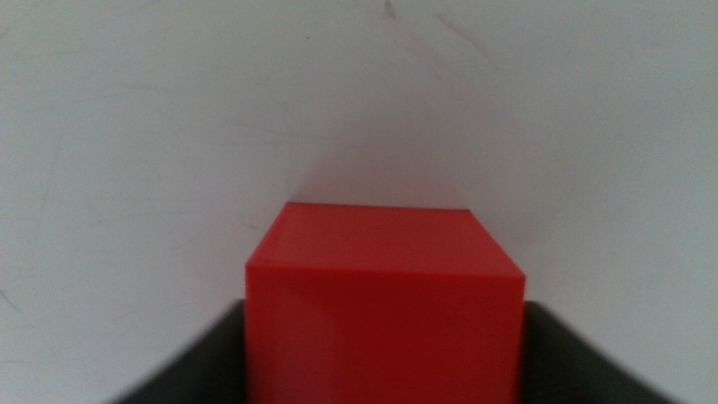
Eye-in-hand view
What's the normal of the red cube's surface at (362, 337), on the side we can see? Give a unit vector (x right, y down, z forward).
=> [0.04, 0.19, -0.98]
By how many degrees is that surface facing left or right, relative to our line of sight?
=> Right by 3 degrees
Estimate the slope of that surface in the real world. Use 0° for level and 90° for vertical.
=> 2 degrees
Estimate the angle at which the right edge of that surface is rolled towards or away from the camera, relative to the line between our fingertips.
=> Away by 3 degrees
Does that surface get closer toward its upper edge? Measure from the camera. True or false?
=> True
